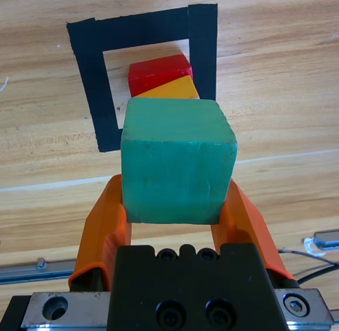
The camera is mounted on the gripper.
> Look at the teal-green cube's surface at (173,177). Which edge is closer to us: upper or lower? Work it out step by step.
Normal (right, down, forward): (0.05, 0.53, -0.84)
Result: the upper edge
